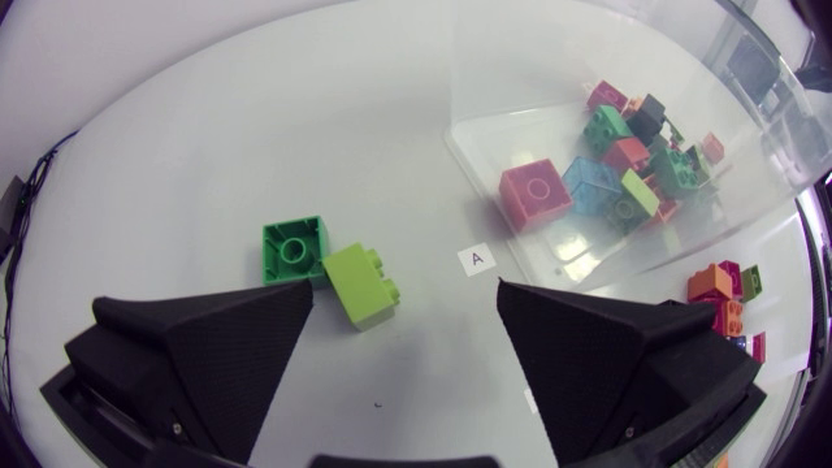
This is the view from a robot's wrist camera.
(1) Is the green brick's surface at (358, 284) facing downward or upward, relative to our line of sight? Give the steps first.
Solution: Normal (right, down, forward): [0.13, -0.43, -0.89]
Result: Upward
